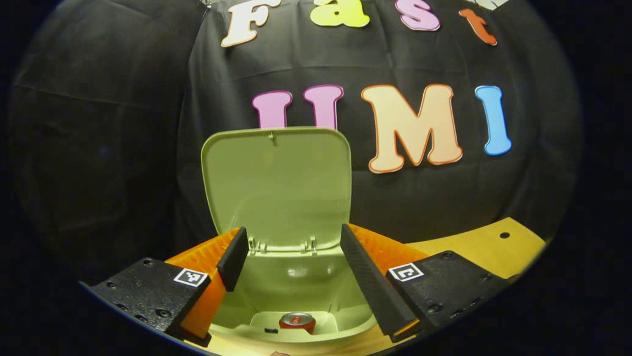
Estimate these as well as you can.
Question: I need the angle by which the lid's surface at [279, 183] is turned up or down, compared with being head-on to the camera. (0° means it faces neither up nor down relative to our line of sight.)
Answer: 22 degrees down

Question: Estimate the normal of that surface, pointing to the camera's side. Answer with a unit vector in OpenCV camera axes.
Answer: x=0.12, y=0.34, z=-0.93

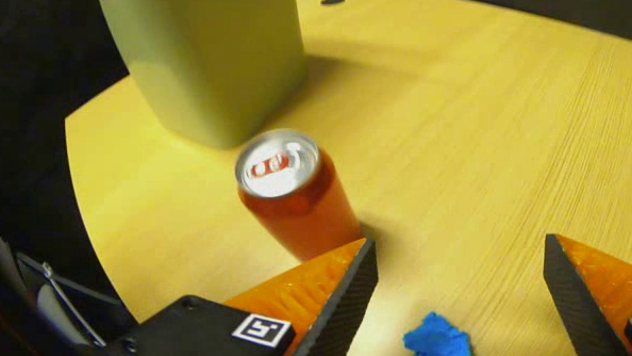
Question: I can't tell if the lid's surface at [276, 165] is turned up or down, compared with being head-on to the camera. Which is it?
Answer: up

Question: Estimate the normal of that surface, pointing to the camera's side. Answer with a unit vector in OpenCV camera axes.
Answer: x=-0.30, y=-0.45, z=-0.84

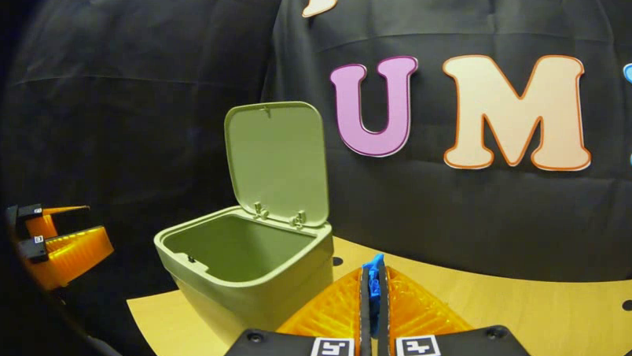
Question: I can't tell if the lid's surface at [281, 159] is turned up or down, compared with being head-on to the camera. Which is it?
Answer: down

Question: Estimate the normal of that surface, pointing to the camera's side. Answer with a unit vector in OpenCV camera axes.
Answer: x=-0.47, y=0.28, z=-0.84

